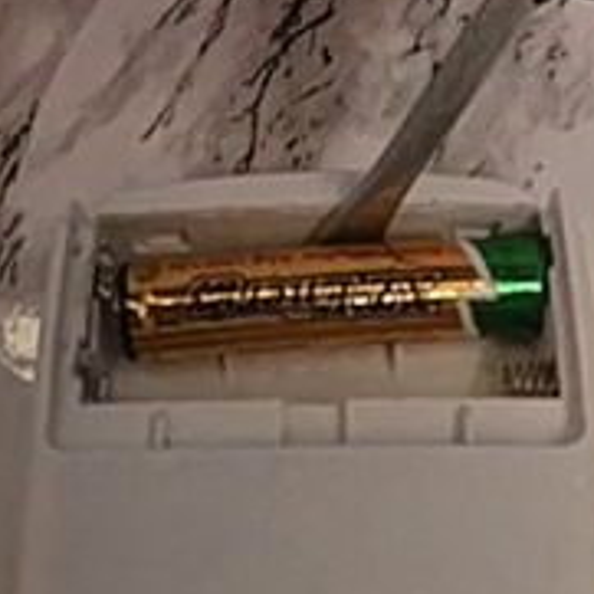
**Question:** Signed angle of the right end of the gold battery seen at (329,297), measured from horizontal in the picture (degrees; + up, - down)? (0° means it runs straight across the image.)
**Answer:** 3

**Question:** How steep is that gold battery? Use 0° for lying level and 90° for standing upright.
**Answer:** 6 degrees

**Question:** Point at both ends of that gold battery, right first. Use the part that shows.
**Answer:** (551,289) and (107,313)

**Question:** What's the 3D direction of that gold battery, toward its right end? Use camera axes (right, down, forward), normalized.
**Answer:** x=1.00, y=-0.06, z=-0.02

